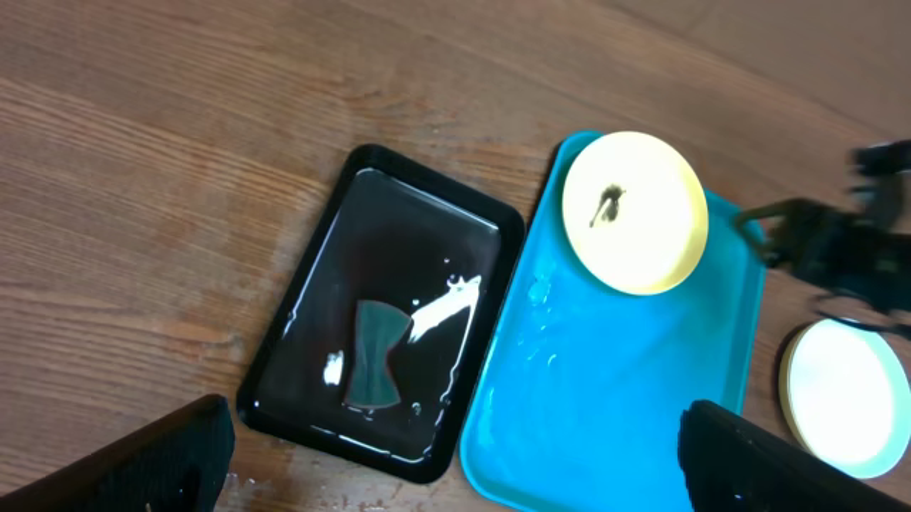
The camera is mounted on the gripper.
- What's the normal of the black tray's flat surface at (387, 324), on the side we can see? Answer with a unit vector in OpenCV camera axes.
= x=0.27, y=-0.20, z=-0.94
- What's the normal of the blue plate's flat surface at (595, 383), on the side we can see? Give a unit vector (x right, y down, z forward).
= x=0.27, y=-0.20, z=-0.94
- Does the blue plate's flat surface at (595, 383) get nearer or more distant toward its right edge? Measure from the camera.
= More distant.
